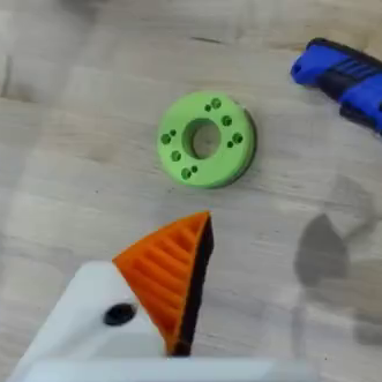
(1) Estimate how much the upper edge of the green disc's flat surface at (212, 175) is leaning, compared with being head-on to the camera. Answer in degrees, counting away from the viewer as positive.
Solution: 7
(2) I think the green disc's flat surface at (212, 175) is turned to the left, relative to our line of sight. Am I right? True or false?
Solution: True.
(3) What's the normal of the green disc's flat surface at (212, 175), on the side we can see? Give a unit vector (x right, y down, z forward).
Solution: x=-0.44, y=-0.07, z=-0.90
